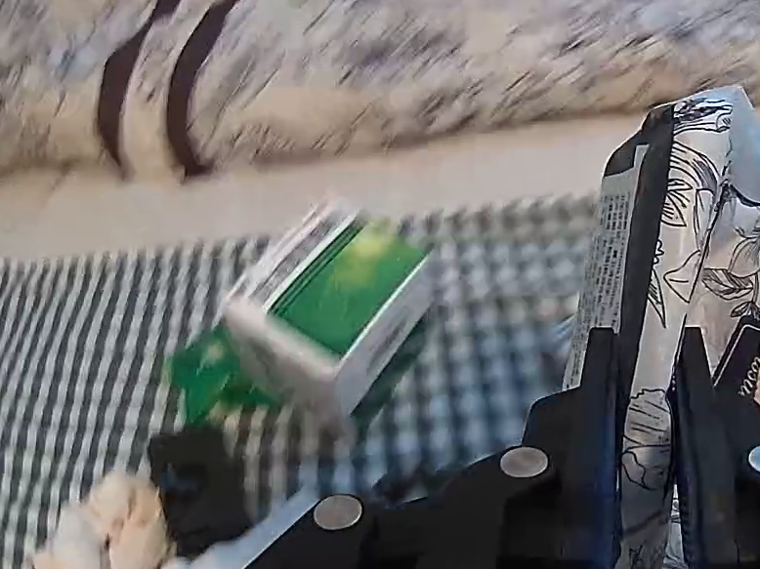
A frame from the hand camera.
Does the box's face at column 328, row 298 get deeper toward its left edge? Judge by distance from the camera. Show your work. Normal (right, down, forward): (-0.07, -0.62, -0.78)
Result: yes
